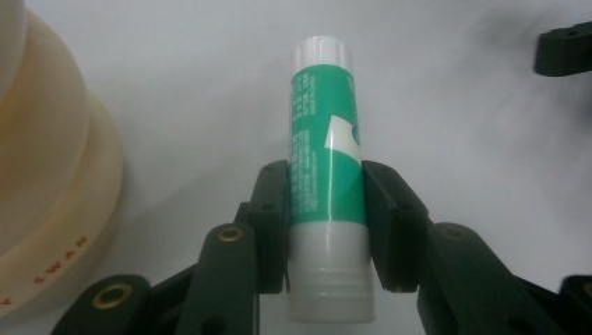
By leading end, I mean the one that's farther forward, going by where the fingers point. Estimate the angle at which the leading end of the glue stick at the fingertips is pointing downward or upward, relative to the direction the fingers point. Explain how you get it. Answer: Ends: upper x=323, y=36; lower x=331, y=322
Axis, lower to upper (right, down, forward): (0.02, -0.90, 0.43)
Fingers: (0.00, -0.30, 0.95)
Result: 47° up.
